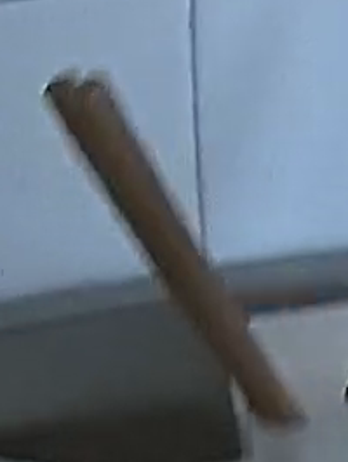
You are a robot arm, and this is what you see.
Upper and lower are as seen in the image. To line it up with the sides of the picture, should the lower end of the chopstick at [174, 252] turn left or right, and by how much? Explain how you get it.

Ends: lower [291, 429]; upper [63, 72]
Result: turn it 33 degrees left

